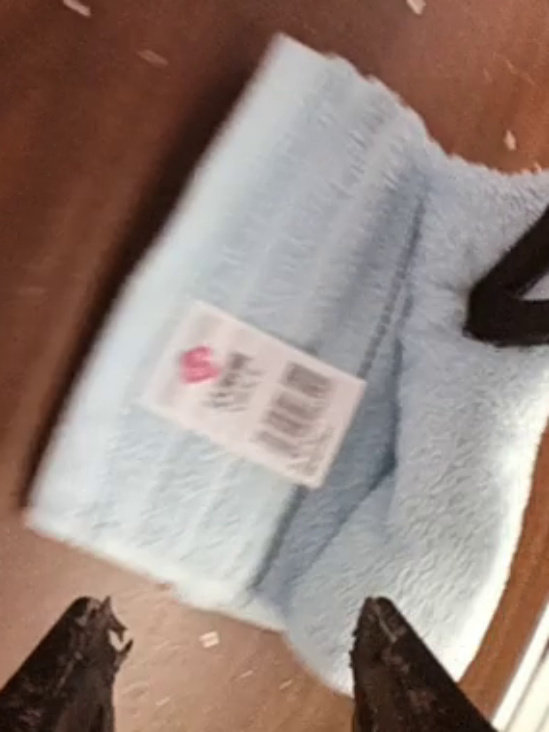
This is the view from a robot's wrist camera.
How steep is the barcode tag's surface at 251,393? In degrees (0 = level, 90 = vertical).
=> 7 deg
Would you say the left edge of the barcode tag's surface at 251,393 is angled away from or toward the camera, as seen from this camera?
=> Toward
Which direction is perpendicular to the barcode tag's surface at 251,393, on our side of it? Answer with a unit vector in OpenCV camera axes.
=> (0.38, 0.05, -0.92)
